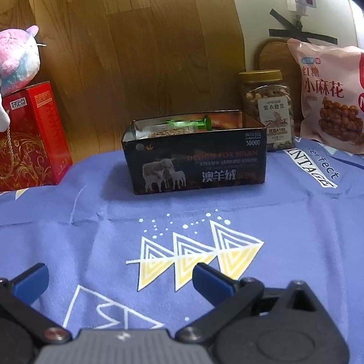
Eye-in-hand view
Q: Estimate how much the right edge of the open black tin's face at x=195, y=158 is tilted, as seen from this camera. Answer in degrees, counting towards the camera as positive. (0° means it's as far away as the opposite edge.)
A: -7
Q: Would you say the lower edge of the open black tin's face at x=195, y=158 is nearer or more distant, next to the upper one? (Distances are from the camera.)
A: More distant
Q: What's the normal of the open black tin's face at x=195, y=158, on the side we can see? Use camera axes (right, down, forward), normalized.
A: (0.06, 0.47, -0.88)
